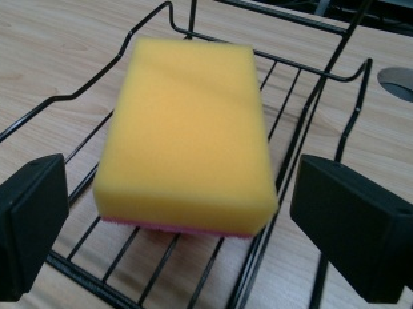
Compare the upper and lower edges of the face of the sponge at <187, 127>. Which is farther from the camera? the upper edge
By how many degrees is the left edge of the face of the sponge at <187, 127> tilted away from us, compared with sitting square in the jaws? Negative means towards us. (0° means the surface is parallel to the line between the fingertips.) 1
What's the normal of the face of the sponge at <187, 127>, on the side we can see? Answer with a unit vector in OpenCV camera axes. [0.13, -0.60, -0.79]
